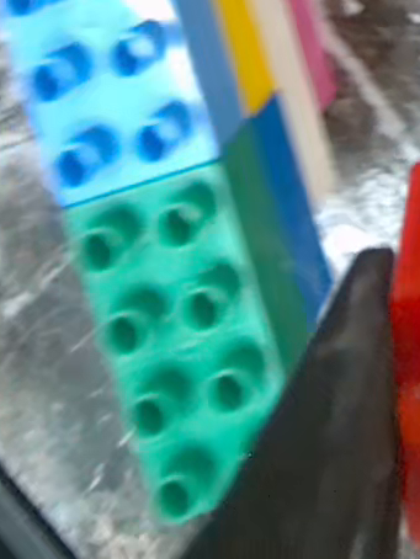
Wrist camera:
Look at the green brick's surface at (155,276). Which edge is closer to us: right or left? The right edge
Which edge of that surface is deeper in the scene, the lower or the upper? The lower edge
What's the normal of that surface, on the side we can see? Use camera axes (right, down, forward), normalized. x=-0.27, y=0.47, z=-0.84
